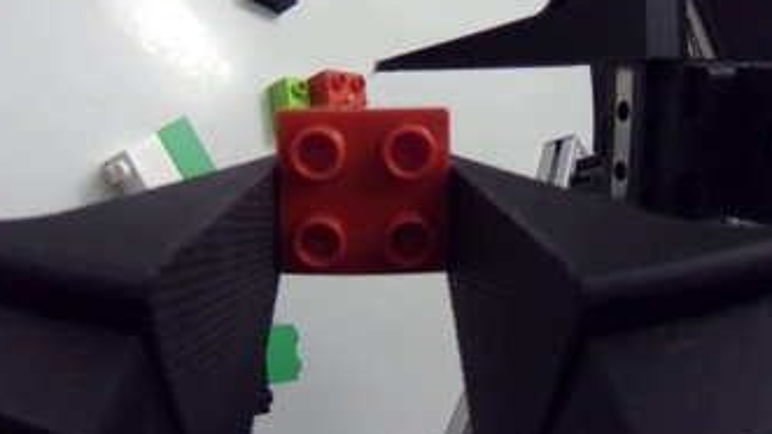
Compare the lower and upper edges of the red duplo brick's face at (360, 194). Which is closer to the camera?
the upper edge

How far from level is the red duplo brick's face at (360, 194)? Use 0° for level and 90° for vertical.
44°

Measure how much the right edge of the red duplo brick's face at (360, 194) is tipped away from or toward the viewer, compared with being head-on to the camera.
away from the viewer by 3°

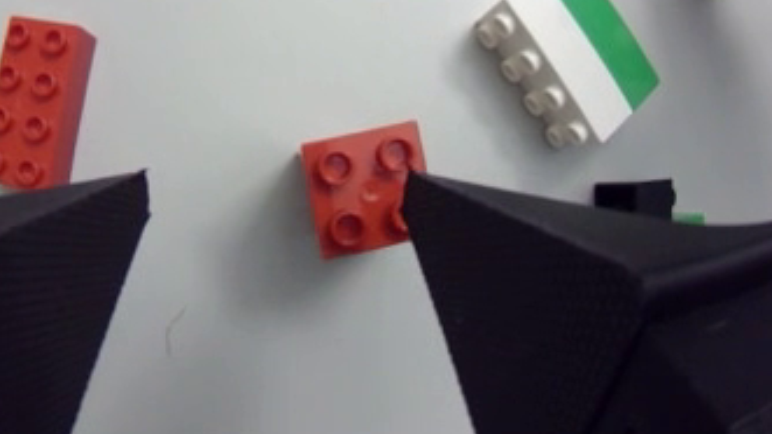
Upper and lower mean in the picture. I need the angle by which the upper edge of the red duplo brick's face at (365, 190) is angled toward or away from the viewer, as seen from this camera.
toward the viewer by 3°

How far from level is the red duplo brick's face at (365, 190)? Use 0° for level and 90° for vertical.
1°

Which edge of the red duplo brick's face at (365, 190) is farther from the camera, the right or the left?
the right edge

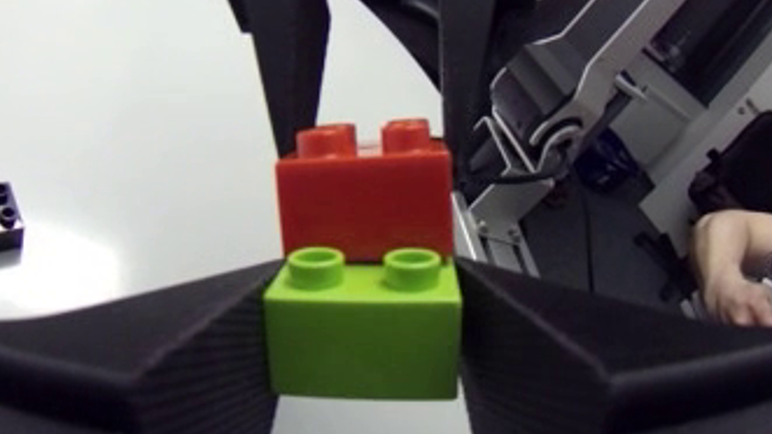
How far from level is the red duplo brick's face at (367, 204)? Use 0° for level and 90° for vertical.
71°

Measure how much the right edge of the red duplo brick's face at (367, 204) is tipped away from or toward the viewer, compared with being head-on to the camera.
toward the viewer by 3°

